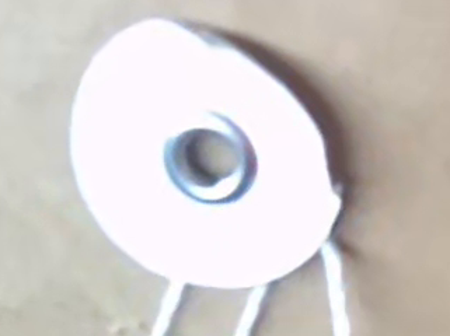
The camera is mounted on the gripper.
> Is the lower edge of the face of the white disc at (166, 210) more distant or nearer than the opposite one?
More distant
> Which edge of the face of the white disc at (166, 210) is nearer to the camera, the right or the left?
Right
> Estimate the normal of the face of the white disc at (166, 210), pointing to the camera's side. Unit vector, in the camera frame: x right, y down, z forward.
[-0.29, 0.46, -0.84]
